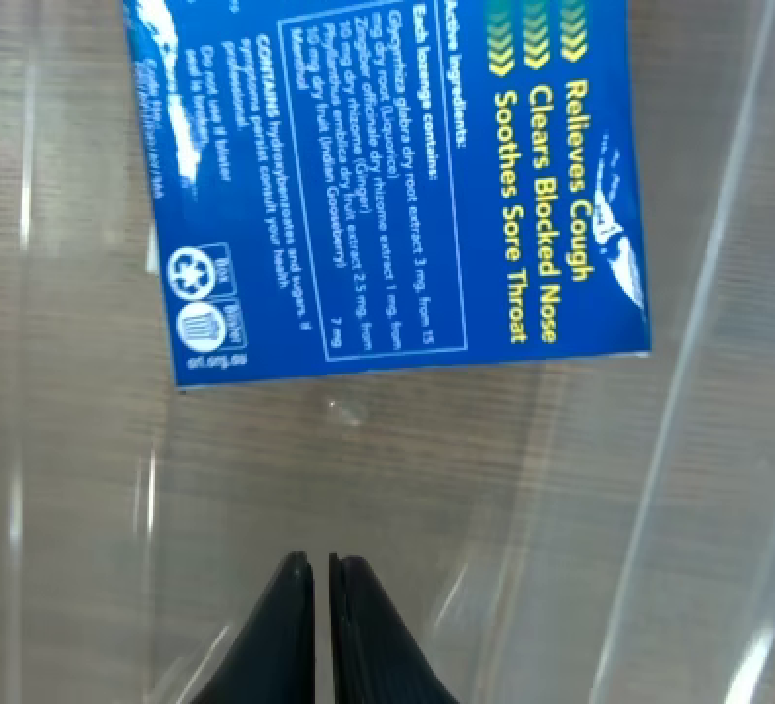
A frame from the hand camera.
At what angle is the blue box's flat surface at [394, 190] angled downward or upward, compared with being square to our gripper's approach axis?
Up by 10°

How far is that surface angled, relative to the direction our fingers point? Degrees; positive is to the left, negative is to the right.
8

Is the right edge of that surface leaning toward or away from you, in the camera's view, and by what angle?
Toward by 4°

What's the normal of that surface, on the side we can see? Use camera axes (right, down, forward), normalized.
[-0.07, 0.25, -0.97]

